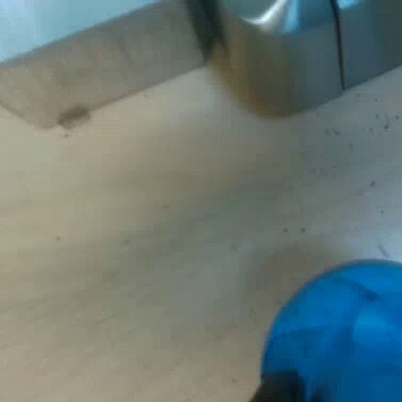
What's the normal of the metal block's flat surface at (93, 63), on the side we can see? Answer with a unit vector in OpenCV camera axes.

x=0.38, y=0.91, z=-0.16

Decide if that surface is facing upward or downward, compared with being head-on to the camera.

down

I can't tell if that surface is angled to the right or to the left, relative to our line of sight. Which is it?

right

